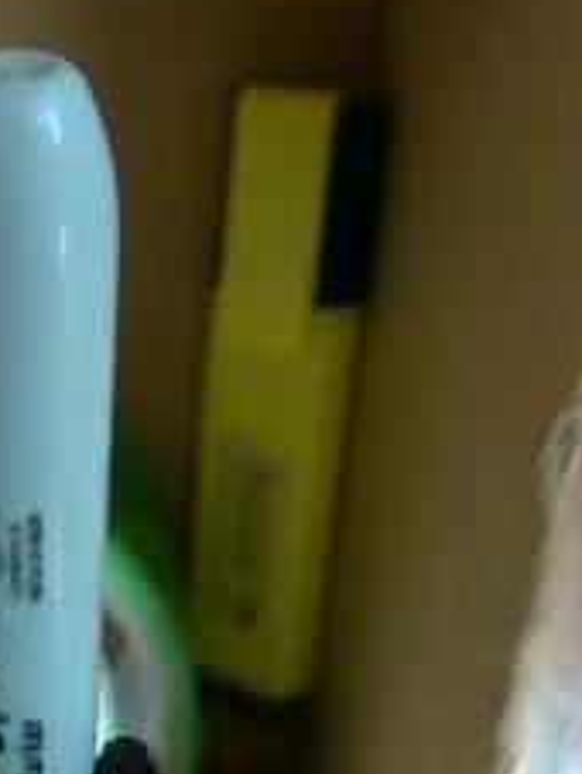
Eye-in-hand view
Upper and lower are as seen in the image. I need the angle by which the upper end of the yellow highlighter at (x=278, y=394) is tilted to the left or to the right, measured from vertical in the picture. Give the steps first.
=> Ends: upper (x=306, y=89); lower (x=248, y=695)
Result: To the right by 5 degrees.
